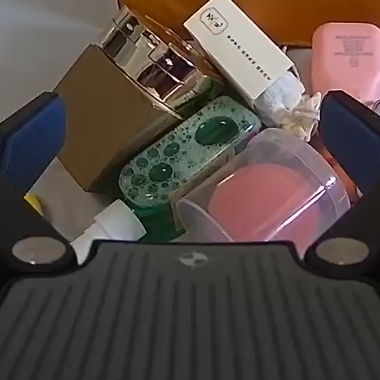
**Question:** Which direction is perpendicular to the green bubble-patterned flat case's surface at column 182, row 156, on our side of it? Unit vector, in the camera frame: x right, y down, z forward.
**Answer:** [-0.10, -0.44, -0.89]

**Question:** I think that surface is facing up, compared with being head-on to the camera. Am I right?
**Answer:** Yep.

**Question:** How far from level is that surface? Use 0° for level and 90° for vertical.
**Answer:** 2°.

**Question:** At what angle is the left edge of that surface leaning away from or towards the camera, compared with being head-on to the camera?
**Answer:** 7° away.

